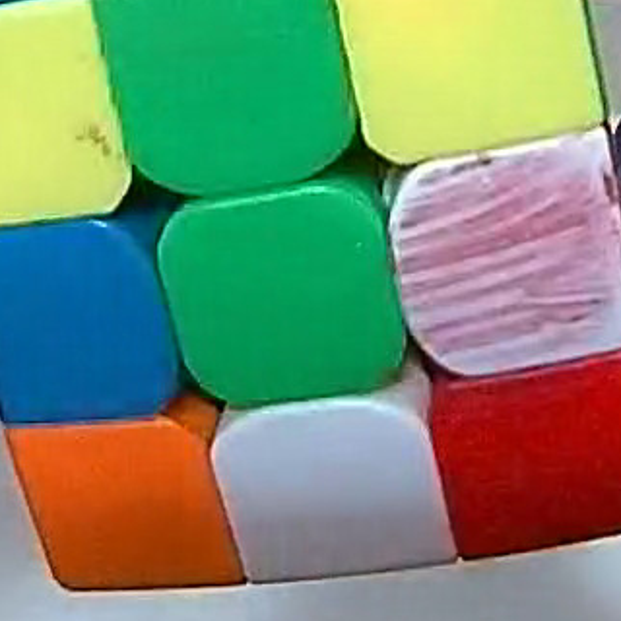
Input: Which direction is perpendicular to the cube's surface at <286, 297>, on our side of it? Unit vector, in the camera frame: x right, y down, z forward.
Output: (-0.09, 0.31, -0.95)
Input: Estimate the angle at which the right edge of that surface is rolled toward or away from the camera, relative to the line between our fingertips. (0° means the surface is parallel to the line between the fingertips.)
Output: Toward by 5 degrees.
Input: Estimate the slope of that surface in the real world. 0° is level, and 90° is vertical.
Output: 25 degrees.
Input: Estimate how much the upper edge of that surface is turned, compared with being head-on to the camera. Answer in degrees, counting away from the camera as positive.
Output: -17
